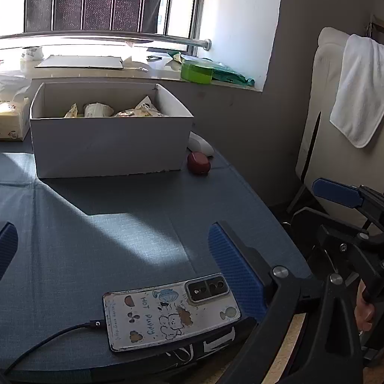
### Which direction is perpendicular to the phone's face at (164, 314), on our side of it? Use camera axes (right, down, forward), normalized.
x=0.28, y=-0.73, z=-0.63

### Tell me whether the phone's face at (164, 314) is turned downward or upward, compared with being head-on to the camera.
Up.

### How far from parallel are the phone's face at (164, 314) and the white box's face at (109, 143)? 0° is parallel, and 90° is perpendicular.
90°.

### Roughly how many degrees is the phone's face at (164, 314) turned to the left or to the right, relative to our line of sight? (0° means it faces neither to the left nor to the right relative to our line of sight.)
Right by 15°.

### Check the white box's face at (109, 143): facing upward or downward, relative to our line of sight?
Down.

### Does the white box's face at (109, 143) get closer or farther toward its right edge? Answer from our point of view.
Farther.

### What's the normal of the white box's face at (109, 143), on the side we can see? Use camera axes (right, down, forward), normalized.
x=0.43, y=0.67, z=-0.60

